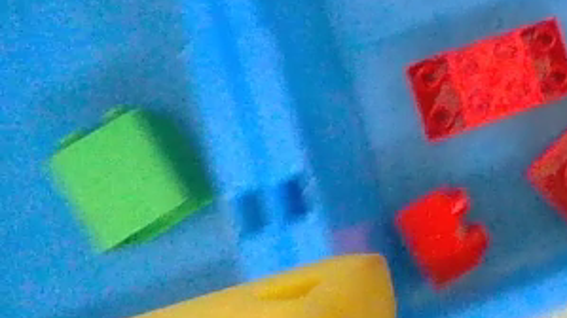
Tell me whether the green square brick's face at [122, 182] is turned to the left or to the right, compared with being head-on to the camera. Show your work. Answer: Normal (right, down, forward): (-0.23, -0.03, -0.97)
Result: To the left.
